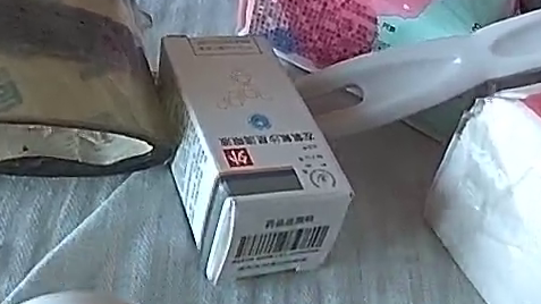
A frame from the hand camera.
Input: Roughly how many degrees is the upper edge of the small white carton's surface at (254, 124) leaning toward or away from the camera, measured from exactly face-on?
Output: away by 48 degrees
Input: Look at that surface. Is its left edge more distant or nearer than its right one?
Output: nearer
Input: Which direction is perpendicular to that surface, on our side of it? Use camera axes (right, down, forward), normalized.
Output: (0.23, -0.70, -0.68)
